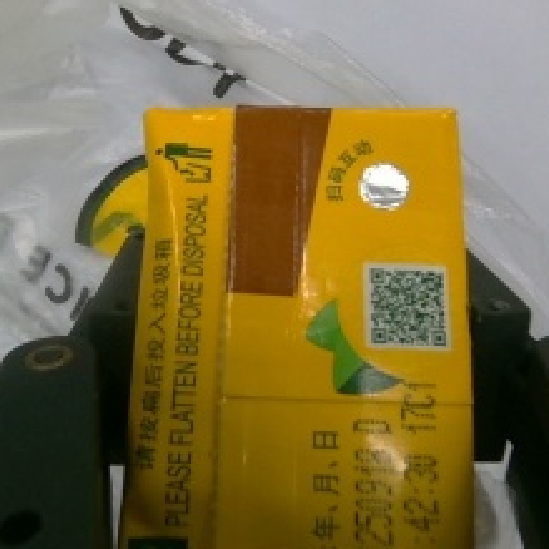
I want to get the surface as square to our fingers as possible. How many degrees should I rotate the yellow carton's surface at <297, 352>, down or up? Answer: Turn it down by 30°
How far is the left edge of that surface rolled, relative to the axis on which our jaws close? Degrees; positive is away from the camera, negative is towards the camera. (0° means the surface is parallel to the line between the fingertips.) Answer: 3
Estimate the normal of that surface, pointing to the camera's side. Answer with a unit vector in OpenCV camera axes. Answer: [-0.01, -0.17, -0.99]
